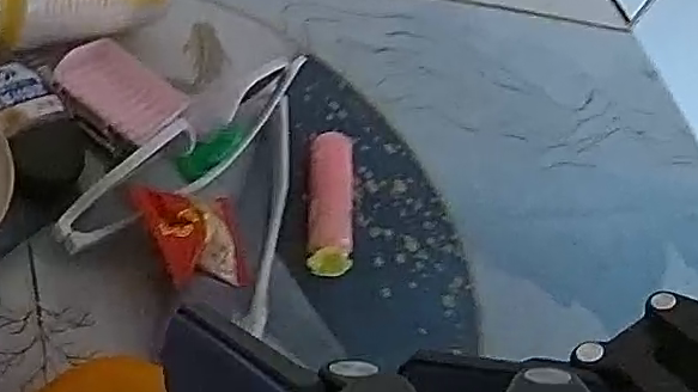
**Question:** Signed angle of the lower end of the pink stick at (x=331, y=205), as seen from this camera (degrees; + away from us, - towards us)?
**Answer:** -39

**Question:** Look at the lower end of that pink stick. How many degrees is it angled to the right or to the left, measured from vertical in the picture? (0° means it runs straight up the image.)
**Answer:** to the left by 2°

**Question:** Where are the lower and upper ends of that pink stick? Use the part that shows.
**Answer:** (x=327, y=278) and (x=332, y=132)

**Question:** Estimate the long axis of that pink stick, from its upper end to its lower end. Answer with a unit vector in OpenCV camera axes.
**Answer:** x=0.00, y=0.77, z=-0.63

